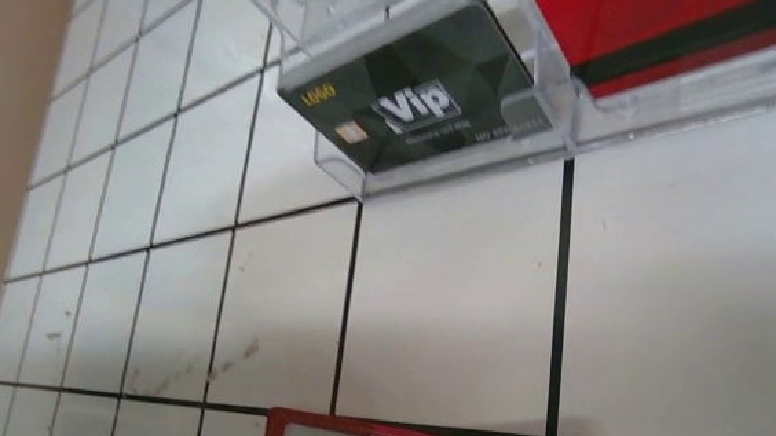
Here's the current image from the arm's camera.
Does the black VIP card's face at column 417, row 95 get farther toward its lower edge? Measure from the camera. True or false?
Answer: true
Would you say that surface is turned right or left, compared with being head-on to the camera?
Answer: left
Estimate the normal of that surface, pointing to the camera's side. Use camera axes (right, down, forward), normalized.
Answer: (-0.25, 0.83, -0.50)
